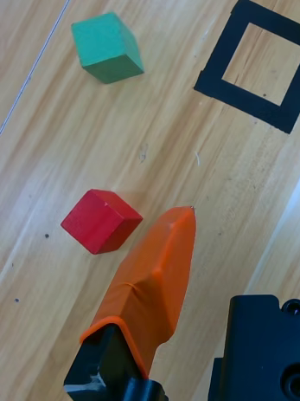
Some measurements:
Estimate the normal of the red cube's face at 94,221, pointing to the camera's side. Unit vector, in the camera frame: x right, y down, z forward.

[-0.36, -0.02, -0.93]

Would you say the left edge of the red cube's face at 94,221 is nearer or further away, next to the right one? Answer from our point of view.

Further away.

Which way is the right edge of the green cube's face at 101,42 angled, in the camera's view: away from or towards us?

Towards.

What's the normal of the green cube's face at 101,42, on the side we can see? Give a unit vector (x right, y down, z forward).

[-0.37, -0.03, -0.93]

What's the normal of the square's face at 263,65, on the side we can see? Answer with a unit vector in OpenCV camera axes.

[-0.37, -0.04, -0.93]

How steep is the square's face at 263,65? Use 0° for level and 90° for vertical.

0°.

